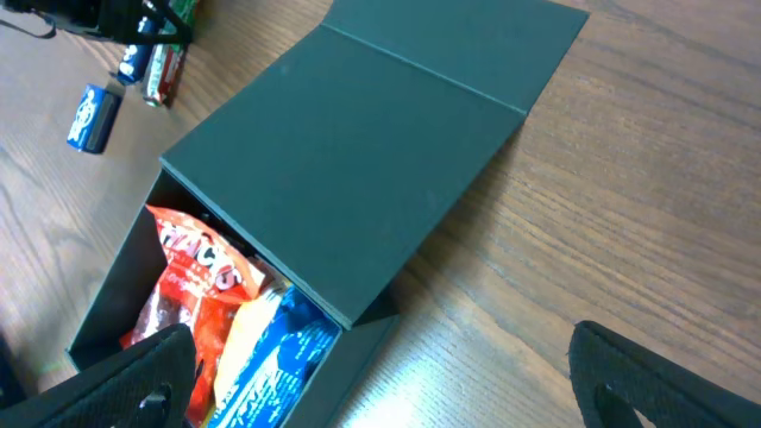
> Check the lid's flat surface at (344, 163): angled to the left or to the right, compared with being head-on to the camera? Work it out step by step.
Normal (right, down, forward): [-0.13, -0.48, -0.87]
Result: To the left.
